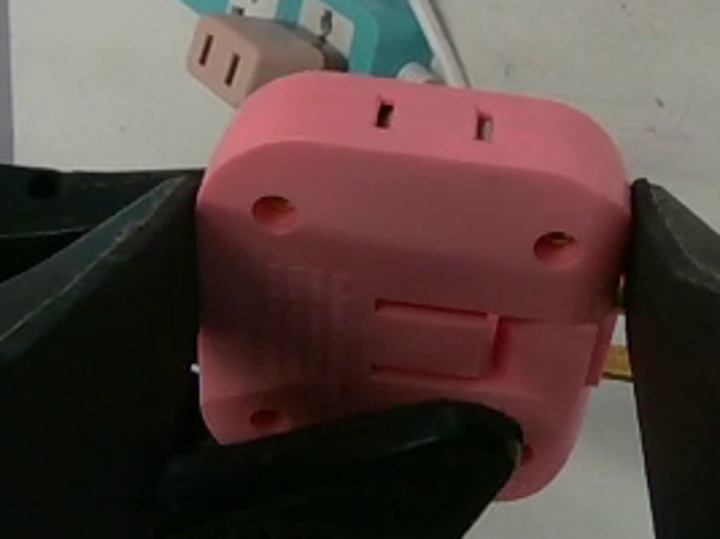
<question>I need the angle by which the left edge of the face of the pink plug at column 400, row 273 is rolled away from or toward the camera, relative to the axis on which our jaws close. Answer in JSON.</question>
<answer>{"direction": "away", "degrees": 2}</answer>
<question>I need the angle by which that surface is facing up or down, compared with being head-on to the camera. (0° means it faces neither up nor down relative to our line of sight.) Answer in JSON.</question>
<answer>{"direction": "down", "degrees": 42}</answer>
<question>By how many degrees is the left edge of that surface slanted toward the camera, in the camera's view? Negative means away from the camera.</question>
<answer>-7</answer>
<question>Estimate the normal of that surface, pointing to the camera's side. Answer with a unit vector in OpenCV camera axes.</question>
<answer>(-0.12, 0.66, -0.74)</answer>
